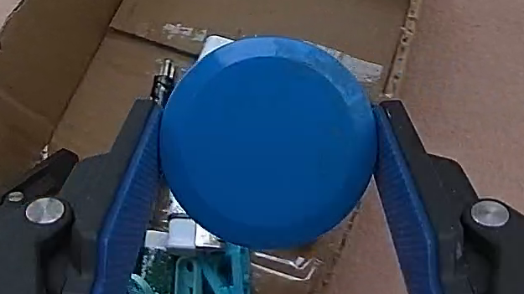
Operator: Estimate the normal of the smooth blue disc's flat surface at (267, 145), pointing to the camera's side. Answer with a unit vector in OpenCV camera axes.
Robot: x=-0.05, y=0.10, z=-0.99
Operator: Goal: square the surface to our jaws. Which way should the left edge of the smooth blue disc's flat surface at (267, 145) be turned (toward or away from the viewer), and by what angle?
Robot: Turn it 3° toward the viewer
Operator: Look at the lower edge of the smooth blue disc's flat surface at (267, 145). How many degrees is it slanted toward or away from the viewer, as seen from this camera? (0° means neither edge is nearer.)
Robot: 6° away from the viewer
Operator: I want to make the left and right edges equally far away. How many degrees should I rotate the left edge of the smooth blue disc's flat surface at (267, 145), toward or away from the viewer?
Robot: Turn it 2° toward the viewer
